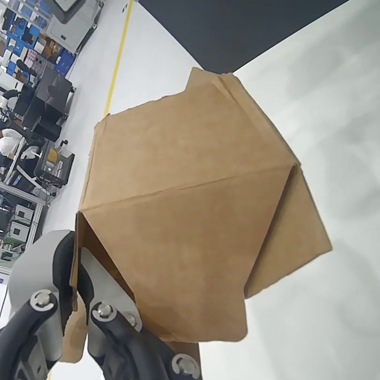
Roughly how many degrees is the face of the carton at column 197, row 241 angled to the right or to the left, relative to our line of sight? To the right by 11°.
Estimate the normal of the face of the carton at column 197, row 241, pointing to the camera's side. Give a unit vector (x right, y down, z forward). (0.17, 0.06, -0.98)
